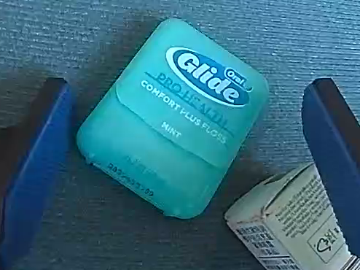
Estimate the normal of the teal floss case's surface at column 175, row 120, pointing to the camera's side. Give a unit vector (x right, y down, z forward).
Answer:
(0.23, -0.21, -0.95)
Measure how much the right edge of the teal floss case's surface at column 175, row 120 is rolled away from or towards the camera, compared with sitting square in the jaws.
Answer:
13° away from the camera.
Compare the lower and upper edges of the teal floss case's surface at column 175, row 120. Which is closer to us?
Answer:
The lower edge.
